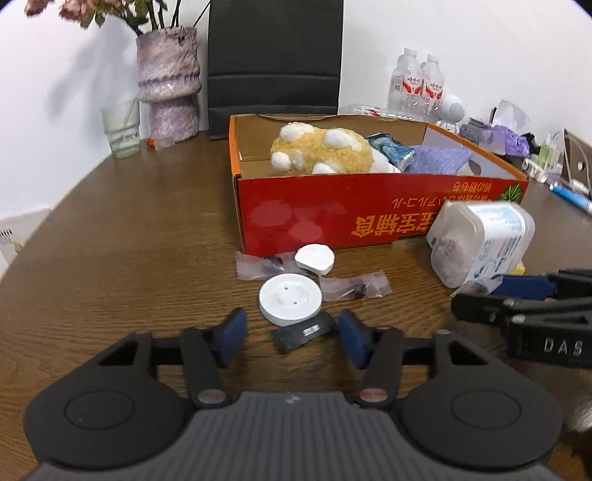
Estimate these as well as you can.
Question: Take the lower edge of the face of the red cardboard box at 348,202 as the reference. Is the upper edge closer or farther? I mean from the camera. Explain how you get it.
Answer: Normal (right, down, forward): (0.22, 0.62, -0.76)
Result: closer

